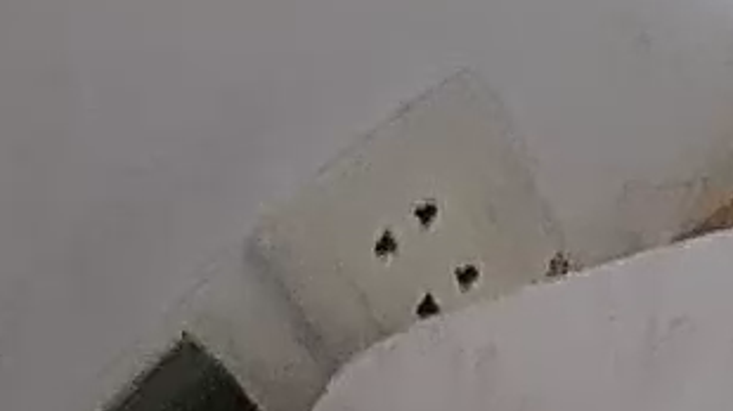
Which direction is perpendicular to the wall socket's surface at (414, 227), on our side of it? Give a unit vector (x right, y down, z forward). (0.20, -0.03, -0.98)
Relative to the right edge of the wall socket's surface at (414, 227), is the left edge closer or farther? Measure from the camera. Closer.
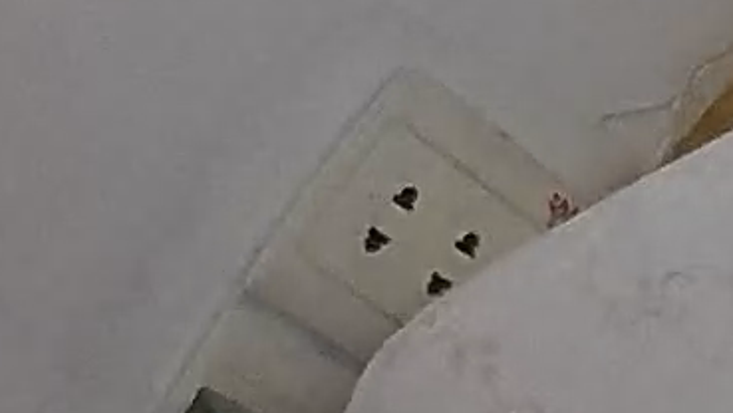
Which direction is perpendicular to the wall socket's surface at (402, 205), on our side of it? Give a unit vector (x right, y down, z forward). (0.12, -0.04, -0.99)
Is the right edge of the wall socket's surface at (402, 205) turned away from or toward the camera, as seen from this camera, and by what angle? 9 deg away.
